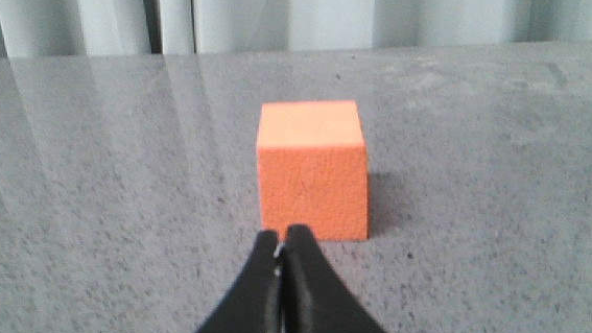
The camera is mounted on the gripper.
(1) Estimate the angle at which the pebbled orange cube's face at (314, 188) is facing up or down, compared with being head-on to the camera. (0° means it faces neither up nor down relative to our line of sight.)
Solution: down by 31 degrees
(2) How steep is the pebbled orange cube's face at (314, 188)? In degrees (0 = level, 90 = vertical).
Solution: 90 degrees
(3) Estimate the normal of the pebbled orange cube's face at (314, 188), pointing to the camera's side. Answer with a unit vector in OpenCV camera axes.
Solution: [-0.02, 0.48, -0.88]
